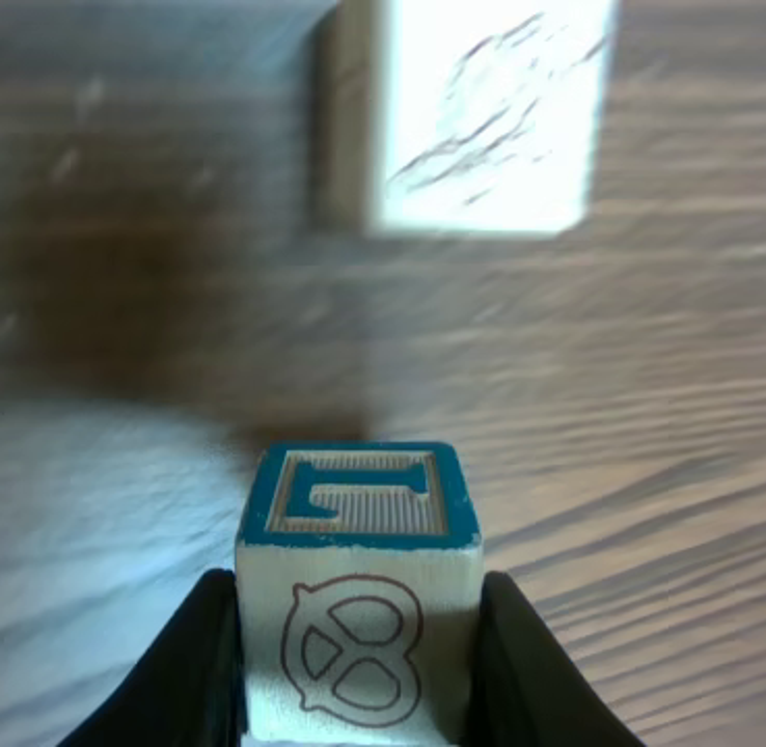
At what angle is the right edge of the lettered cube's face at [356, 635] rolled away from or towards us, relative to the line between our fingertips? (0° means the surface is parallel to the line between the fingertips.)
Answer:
2 degrees towards
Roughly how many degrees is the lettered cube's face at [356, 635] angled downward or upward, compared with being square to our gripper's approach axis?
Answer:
13 degrees up
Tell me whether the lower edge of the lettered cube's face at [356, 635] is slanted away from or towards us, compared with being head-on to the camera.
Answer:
Away
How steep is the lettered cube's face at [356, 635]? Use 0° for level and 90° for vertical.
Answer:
17 degrees
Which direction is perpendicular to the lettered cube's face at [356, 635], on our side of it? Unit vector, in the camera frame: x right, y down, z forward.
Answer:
(0.03, 0.22, -0.97)
